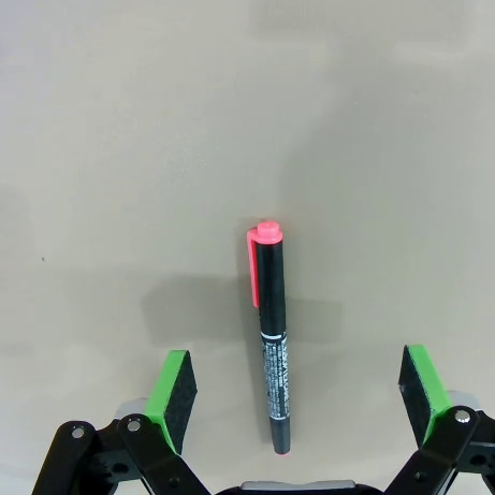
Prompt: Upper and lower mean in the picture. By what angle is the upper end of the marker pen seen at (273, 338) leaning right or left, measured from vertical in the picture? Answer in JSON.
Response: {"direction": "left", "degrees": 5}

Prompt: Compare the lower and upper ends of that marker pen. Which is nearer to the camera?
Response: the upper end

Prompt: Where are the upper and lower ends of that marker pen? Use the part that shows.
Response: (263, 221) and (284, 454)

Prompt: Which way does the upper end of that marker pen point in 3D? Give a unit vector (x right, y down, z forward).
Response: (-0.09, -0.91, -0.40)

